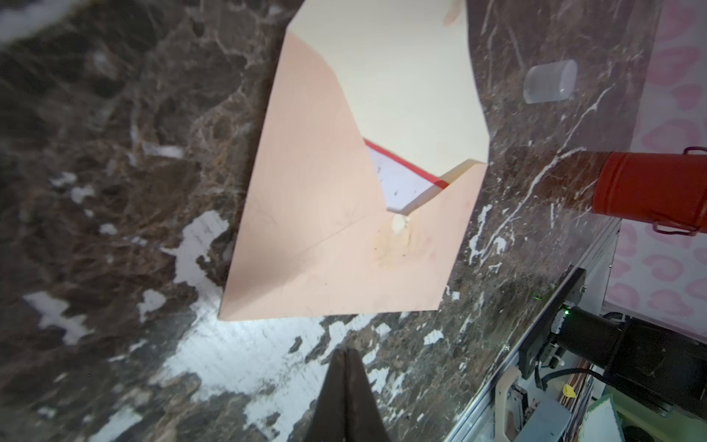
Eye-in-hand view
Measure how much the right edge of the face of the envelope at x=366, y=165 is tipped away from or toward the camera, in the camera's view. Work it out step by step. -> Normal (right, down, forward): x=0.56, y=0.24, z=-0.80
Result: 37° away
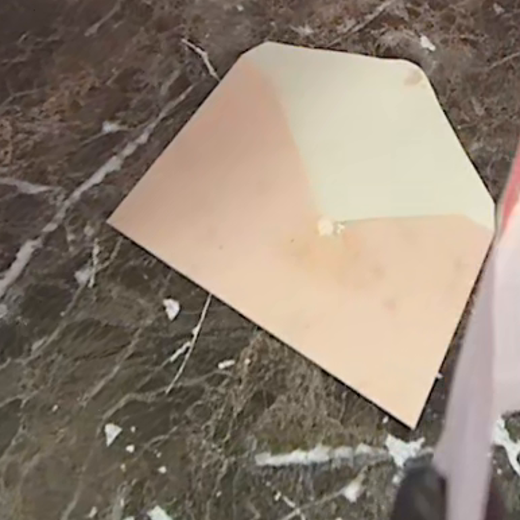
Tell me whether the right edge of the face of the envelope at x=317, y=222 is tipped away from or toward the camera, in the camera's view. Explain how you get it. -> Normal (right, down, forward): x=0.24, y=-0.44, z=-0.87
Result: Away
